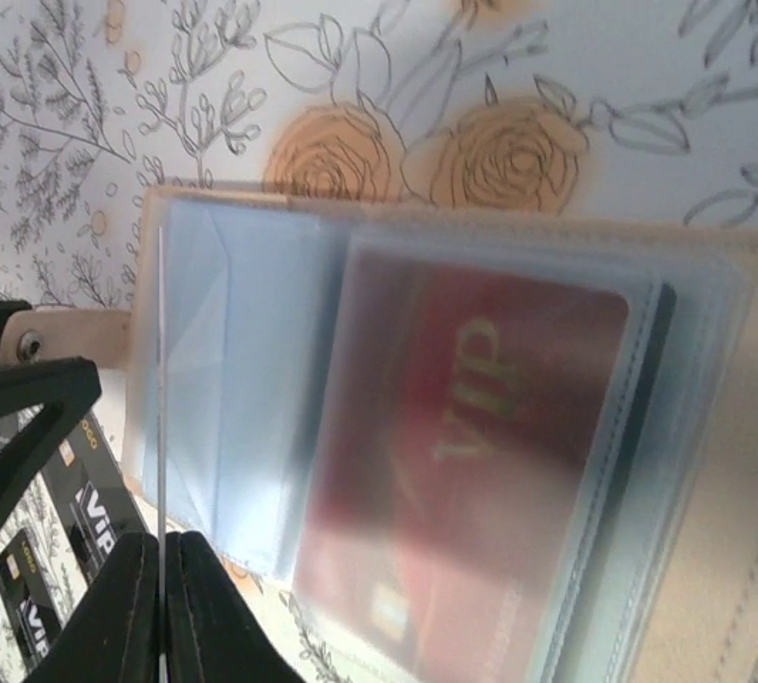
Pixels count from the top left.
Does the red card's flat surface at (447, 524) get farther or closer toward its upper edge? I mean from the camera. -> Closer.
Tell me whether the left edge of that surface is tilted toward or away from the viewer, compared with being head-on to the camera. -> Away.
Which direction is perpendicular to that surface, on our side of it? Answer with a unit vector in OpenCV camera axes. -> [-0.37, 0.25, -0.89]
